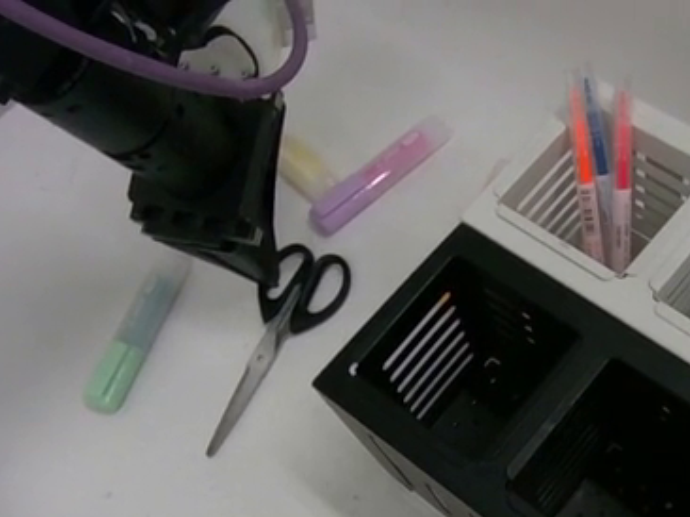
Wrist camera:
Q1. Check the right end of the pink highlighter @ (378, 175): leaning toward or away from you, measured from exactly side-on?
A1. away from me

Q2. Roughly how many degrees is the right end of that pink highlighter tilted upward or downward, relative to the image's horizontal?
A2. 38 deg upward

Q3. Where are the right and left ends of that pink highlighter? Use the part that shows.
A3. (445, 123) and (312, 226)

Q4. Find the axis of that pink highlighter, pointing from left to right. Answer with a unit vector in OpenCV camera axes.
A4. x=0.76, y=-0.61, z=0.21

